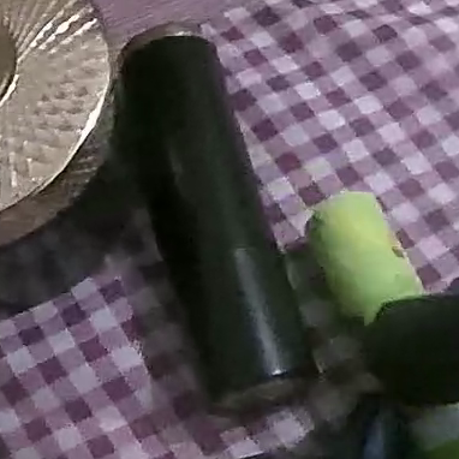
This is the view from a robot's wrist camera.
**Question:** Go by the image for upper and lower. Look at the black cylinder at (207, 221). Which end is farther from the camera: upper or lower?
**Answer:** upper

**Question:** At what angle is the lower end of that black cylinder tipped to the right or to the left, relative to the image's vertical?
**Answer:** 18 degrees right

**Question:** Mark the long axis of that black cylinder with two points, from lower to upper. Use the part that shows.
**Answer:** (270, 401) and (151, 38)

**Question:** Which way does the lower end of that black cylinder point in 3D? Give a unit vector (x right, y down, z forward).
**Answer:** x=0.30, y=0.88, z=-0.37

